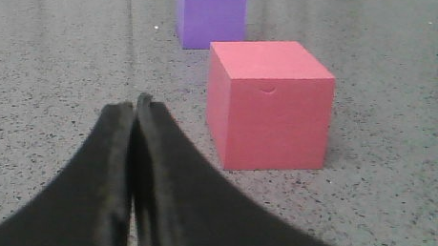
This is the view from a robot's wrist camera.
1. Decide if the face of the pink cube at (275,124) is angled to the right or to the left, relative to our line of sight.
Right
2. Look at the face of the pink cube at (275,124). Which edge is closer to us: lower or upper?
Upper
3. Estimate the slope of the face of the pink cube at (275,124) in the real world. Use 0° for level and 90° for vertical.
90 degrees
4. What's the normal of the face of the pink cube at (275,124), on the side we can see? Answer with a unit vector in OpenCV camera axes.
[0.15, 0.51, -0.85]
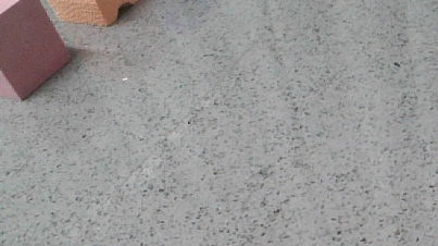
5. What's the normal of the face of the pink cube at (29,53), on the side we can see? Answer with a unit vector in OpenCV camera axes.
[0.80, 0.14, -0.59]
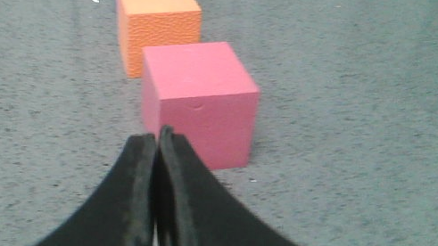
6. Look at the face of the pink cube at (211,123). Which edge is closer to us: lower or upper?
Upper
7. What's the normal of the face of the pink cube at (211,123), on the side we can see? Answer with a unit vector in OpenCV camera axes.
[0.26, 0.64, -0.72]
